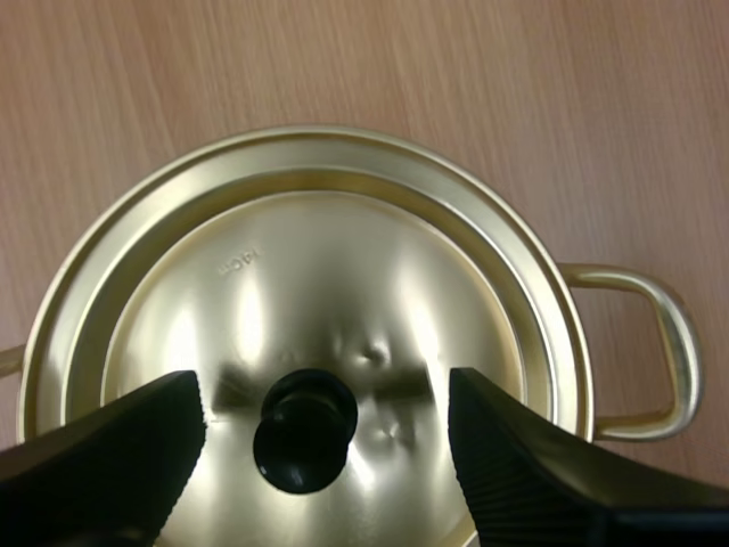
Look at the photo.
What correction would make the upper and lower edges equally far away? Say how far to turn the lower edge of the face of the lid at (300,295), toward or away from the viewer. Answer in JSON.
{"turn": "toward", "degrees": 4}

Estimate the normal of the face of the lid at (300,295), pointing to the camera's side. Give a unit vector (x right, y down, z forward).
[0.01, 0.02, -1.00]

